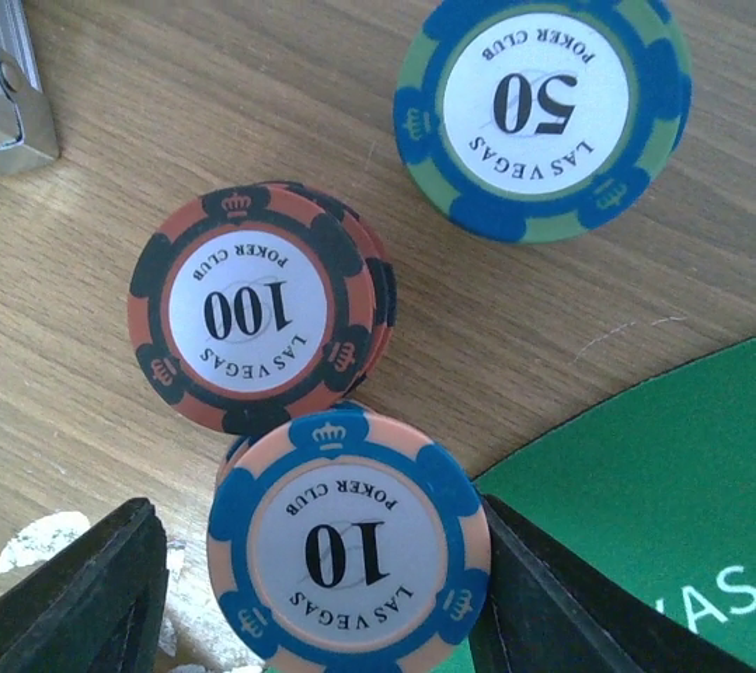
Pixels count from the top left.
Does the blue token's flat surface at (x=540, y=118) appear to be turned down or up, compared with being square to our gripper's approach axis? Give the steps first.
Normal (right, down, forward): (0.00, 0.05, -1.00)
Fingers: (-0.11, -0.44, 0.89)
Result: up
